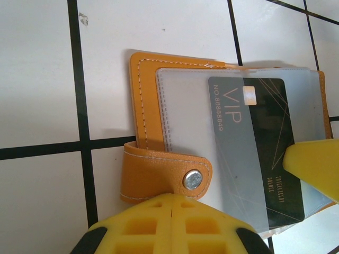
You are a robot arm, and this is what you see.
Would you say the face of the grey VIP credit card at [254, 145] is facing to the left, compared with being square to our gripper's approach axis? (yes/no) no
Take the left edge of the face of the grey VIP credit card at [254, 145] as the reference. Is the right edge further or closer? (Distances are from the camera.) further
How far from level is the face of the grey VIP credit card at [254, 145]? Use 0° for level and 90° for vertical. 7°
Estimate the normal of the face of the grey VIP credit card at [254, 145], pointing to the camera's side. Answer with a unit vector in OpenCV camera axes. [0.37, -0.13, -0.92]
